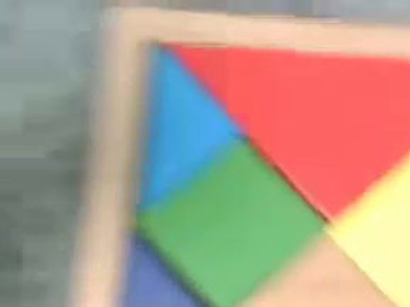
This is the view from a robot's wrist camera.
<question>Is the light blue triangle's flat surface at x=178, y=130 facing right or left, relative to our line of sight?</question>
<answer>Left.</answer>
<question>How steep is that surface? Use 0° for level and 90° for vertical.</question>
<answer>2 degrees.</answer>
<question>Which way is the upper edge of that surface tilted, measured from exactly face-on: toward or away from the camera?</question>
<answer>Away from the camera.</answer>
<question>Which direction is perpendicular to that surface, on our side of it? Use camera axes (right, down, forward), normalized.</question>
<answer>[-0.28, -0.36, -0.89]</answer>
